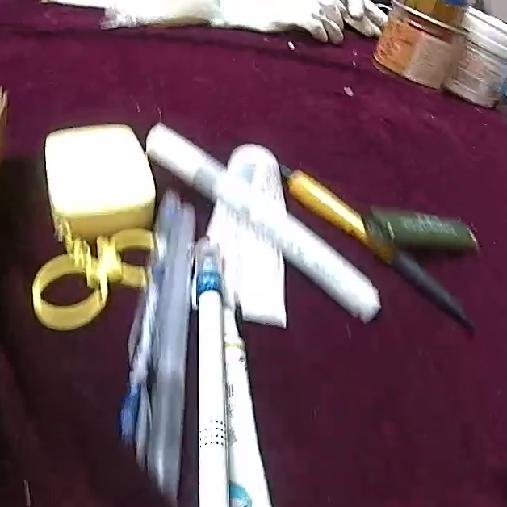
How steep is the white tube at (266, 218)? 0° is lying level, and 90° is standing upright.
9 degrees
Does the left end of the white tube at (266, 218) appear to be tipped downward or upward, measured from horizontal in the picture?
Up
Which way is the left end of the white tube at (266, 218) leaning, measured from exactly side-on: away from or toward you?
Away
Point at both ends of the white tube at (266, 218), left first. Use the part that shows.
(148, 134) and (377, 313)
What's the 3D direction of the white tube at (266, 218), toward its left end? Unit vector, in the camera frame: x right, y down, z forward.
(-0.76, -0.63, 0.18)
